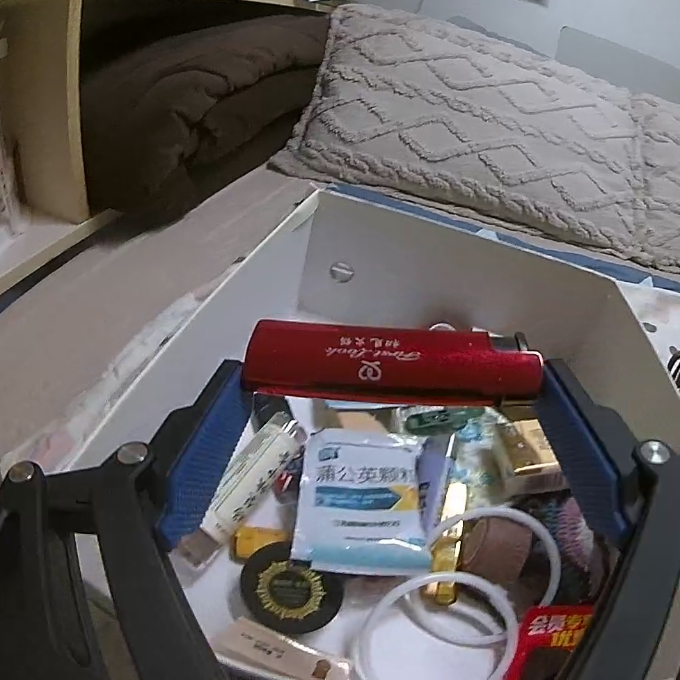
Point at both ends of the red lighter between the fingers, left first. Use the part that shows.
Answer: (x=243, y=351) and (x=544, y=374)
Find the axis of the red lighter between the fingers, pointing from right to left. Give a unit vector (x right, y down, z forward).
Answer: (-0.99, -0.09, 0.11)
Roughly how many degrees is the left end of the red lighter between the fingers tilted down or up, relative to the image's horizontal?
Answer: up by 4 degrees
